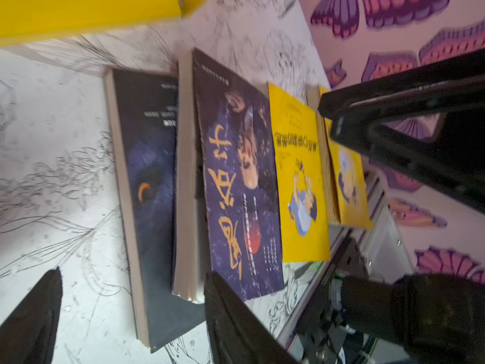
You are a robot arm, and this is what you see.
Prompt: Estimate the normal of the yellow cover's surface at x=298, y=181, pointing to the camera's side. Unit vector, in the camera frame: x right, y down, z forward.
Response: x=0.84, y=-0.08, z=-0.54

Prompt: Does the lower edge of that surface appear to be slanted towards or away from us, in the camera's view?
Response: Towards

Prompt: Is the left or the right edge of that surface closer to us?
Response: Left

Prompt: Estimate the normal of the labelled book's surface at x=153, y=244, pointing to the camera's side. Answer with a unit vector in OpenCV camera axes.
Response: x=0.84, y=-0.18, z=-0.52

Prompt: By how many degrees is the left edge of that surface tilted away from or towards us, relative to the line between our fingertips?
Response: 32° towards

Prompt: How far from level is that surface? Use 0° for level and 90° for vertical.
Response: 7°

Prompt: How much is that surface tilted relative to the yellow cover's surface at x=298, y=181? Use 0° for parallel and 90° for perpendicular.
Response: 6°

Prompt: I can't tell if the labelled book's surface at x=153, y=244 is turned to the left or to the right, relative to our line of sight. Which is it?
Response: Right

